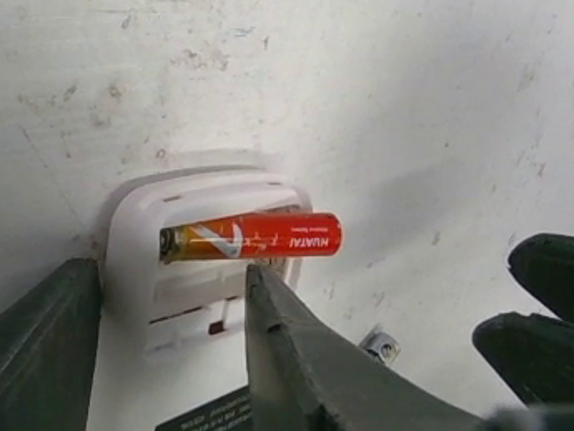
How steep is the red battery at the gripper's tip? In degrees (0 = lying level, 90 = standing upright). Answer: 18 degrees
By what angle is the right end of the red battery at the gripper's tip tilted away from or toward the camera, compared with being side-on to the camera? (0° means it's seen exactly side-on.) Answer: 31 degrees away
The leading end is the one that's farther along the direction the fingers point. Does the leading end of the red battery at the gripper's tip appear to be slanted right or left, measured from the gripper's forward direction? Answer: right
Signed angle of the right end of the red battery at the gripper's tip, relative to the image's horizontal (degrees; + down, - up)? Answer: -3
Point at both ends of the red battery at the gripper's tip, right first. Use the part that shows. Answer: (342, 232) and (160, 243)
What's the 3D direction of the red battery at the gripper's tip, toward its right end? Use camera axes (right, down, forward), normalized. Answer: (0.83, -0.04, 0.56)
